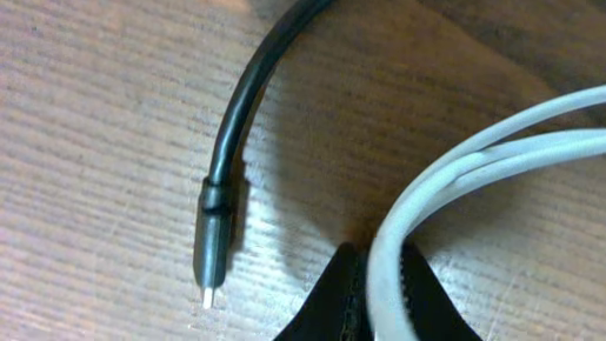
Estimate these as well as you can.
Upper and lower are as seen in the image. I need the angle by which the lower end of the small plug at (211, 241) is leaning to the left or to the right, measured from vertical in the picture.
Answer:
3° to the left
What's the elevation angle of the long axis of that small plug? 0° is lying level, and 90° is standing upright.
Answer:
0°
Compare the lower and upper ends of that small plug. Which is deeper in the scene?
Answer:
the lower end
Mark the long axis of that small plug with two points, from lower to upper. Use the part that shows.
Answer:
(208, 308) and (215, 179)
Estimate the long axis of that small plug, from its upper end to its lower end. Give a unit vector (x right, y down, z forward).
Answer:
x=-0.11, y=0.90, z=0.42
